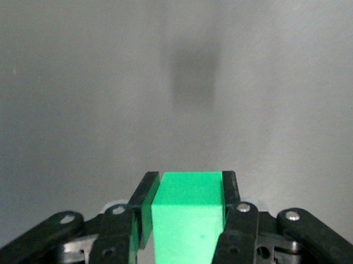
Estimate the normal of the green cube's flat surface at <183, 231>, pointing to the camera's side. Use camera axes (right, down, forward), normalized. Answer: (-0.16, 0.23, -0.96)
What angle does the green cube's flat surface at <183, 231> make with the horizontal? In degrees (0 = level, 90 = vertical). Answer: 7 deg
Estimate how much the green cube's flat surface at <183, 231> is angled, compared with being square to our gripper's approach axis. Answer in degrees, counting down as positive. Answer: 0
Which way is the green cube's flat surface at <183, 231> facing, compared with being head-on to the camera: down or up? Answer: down
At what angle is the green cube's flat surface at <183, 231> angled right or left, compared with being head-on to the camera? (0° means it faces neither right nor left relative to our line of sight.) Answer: 9 deg left
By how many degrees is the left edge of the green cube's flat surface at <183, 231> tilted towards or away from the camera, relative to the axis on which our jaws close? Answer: 3 deg away
